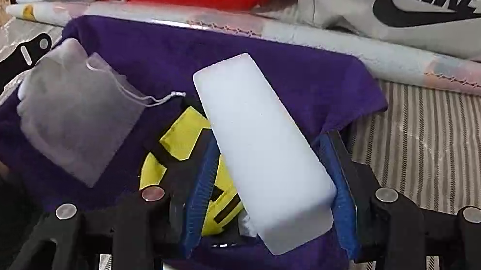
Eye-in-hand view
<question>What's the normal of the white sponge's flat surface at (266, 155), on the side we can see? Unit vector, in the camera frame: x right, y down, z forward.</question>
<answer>x=-0.19, y=-0.50, z=-0.84</answer>
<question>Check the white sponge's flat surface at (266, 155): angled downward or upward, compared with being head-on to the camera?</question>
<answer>Up</answer>
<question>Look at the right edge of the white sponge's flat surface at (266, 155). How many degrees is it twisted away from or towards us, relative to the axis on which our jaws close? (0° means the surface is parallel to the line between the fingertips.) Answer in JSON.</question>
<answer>{"direction": "towards", "degrees": 7}</answer>
